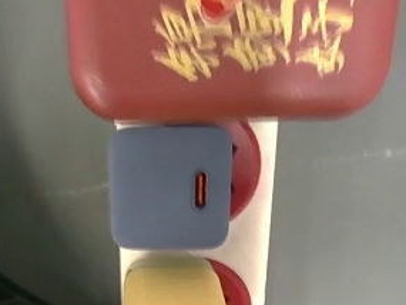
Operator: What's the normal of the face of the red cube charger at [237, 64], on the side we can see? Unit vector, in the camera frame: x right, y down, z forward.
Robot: [-0.02, 0.15, -0.99]
